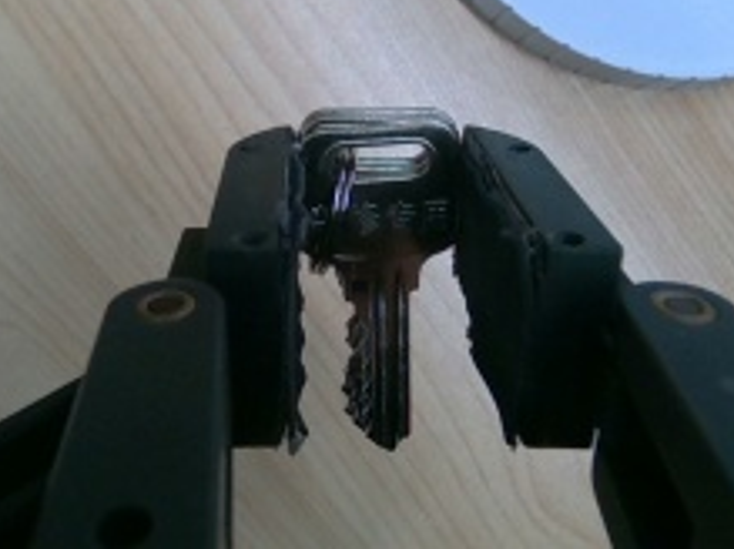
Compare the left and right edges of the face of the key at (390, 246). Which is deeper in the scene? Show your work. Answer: Normal (right, down, forward): x=0.14, y=0.16, z=-0.98
Result: right
